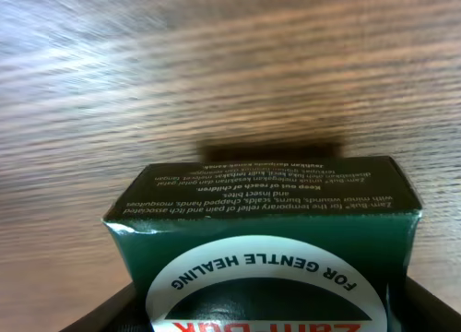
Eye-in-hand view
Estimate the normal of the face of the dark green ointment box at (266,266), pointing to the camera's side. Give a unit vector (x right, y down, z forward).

[-0.18, 0.41, -0.89]

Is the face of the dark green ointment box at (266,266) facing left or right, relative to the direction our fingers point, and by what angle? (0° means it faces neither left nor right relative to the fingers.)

left by 1 degree

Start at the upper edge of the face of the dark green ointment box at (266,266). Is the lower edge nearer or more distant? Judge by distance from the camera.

more distant

